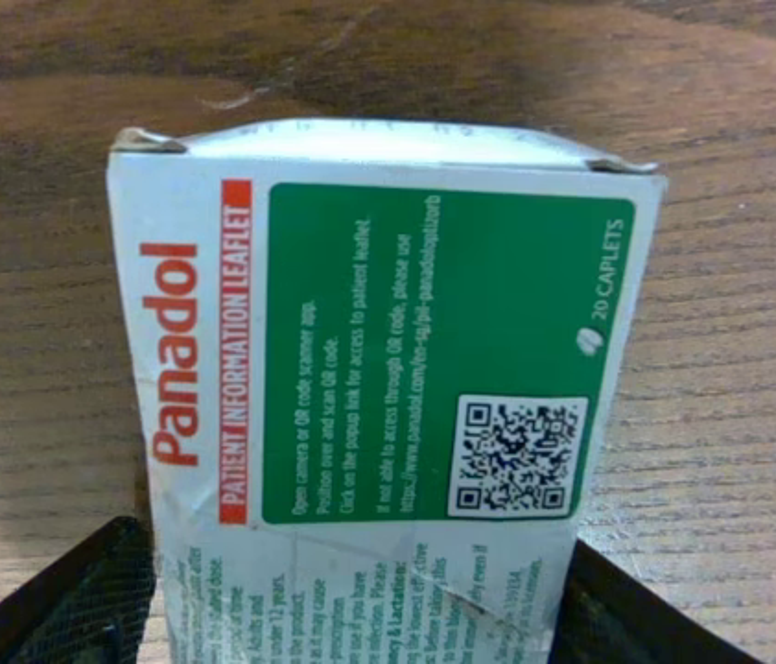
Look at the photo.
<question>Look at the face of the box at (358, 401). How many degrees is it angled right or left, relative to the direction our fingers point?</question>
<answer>0 degrees</answer>
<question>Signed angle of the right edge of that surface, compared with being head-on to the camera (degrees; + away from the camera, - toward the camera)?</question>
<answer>4</answer>
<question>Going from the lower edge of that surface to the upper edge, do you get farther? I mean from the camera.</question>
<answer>nope</answer>
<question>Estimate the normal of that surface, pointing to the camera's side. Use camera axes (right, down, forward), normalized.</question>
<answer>(0.11, 0.30, -0.95)</answer>
